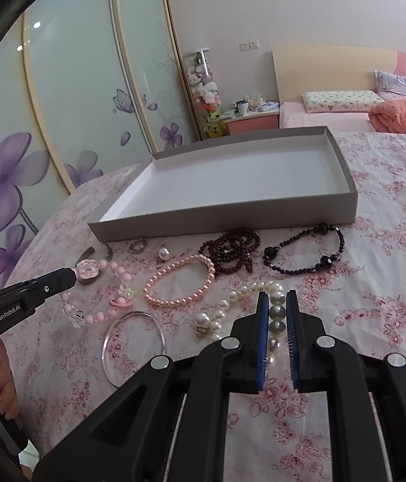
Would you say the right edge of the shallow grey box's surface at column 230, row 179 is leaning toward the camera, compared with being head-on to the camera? yes
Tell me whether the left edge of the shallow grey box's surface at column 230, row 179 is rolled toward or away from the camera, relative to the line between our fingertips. away
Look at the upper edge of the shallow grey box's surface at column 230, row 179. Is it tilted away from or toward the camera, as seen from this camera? away
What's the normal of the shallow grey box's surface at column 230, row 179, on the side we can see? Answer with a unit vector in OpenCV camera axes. x=-0.35, y=-0.69, z=-0.63
